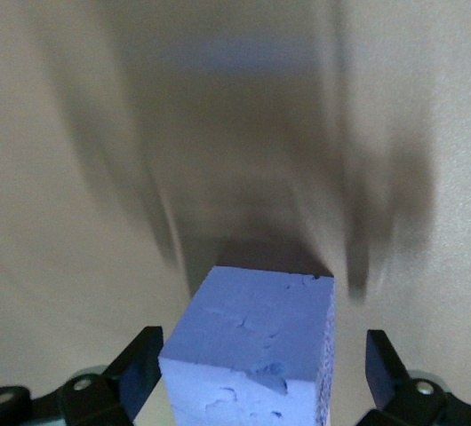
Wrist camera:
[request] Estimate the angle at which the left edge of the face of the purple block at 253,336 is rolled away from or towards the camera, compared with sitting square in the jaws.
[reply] 0°
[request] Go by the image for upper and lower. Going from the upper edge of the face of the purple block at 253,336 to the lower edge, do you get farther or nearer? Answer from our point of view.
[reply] nearer
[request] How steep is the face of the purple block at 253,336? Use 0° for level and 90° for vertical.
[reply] 89°
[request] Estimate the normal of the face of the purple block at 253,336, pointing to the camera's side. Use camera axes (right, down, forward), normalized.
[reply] x=-0.09, y=-0.89, z=-0.45
